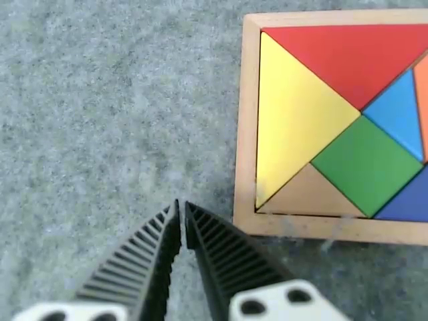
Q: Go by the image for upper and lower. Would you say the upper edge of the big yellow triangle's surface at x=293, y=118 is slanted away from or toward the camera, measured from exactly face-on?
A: Away.
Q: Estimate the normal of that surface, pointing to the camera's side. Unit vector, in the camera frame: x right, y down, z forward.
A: x=-0.12, y=-0.28, z=-0.95
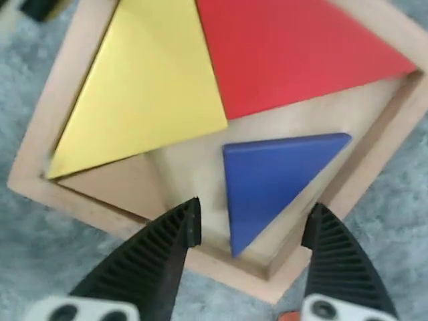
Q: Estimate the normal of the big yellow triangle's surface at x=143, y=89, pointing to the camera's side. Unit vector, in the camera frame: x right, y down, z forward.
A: x=-0.02, y=0.30, z=-0.95
